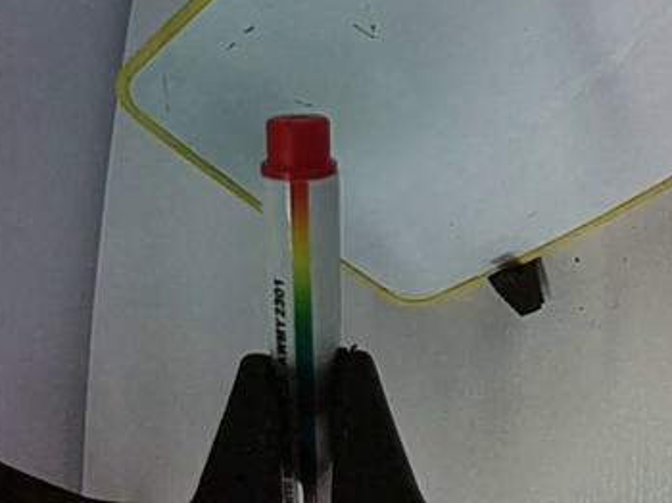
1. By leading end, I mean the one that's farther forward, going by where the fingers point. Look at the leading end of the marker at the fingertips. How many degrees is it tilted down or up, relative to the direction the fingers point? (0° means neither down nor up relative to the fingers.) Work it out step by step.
Ends: upper (304, 115); lower (307, 502)
Axis, lower to upper (right, down, forward): x=0.00, y=-0.98, z=-0.21
Fingers: x=-0.03, y=-0.70, z=0.71
Result: 58° up.
